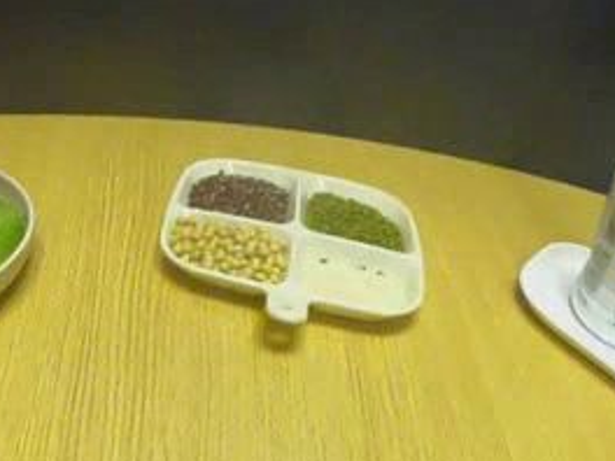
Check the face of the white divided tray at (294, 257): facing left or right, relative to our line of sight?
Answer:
Right
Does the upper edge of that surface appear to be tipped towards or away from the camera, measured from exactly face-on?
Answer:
Away from the camera
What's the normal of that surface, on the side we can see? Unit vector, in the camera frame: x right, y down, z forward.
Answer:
x=0.18, y=-0.86, z=-0.48
